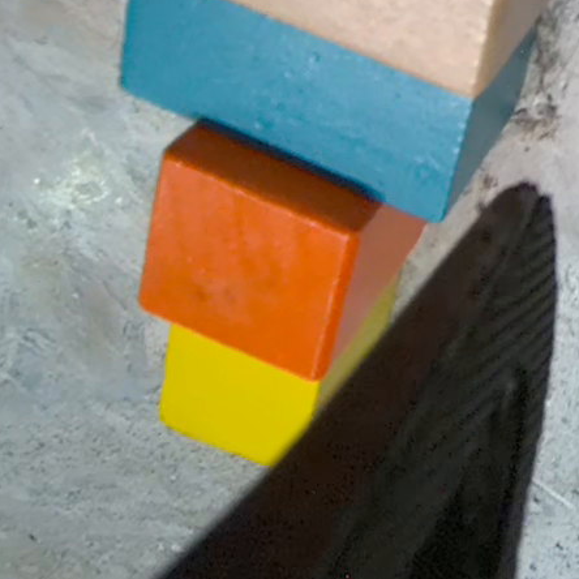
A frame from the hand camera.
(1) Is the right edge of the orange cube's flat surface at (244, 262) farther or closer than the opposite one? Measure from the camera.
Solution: Closer
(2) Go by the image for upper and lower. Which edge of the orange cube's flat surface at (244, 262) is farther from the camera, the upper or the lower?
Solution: The lower edge
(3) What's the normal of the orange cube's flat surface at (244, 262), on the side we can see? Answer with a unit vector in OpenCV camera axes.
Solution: (-0.47, 0.64, -0.61)
